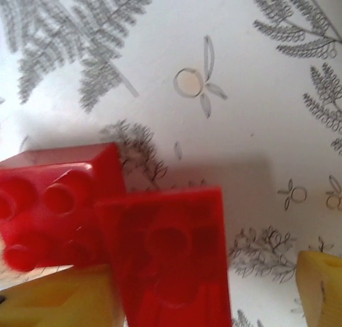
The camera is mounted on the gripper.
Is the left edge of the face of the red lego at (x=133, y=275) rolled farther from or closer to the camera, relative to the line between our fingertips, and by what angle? 1° closer.
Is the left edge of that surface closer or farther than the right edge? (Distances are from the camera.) Farther.
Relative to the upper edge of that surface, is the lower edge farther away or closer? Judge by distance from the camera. Farther away.
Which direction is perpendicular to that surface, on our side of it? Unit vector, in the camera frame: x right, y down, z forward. [-0.12, 0.29, -0.95]
